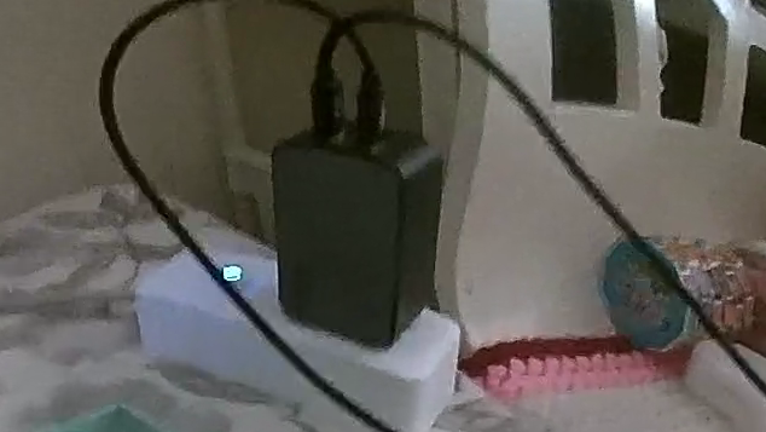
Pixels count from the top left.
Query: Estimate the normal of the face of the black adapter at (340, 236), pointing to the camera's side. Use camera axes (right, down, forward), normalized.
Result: (-0.31, 0.34, -0.89)
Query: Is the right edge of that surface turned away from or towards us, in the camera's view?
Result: Towards.
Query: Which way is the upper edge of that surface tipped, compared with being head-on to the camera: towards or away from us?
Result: Towards.
